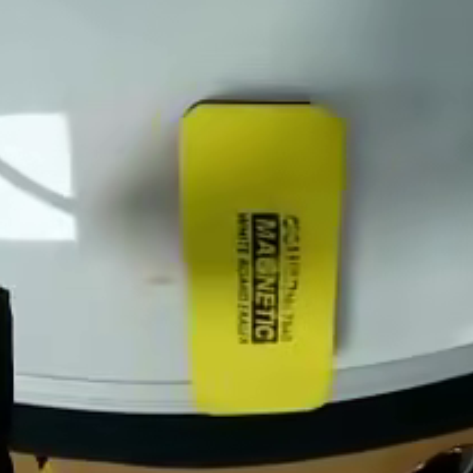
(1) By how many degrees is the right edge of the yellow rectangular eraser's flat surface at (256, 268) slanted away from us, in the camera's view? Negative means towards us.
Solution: 6
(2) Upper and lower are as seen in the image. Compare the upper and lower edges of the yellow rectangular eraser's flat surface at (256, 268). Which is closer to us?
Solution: Upper
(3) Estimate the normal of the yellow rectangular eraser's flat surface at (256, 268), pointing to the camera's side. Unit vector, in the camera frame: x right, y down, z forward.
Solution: [0.05, 0.31, -0.95]
